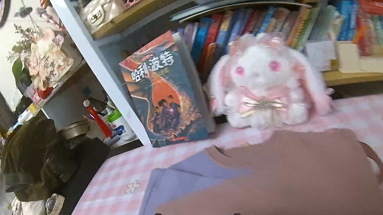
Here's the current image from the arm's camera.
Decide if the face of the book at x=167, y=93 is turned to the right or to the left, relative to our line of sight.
to the left
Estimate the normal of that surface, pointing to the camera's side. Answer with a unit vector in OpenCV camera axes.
[-0.49, 0.27, -0.83]
